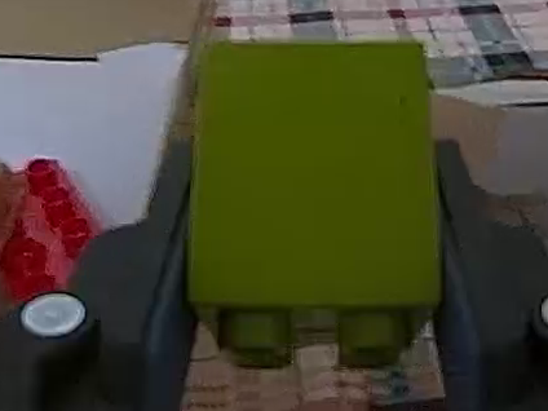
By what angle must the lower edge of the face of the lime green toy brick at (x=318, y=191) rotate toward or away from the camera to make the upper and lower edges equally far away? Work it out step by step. Normal (right, down, forward): (-0.07, -0.25, -0.96)
Result: turn it 16° away from the camera
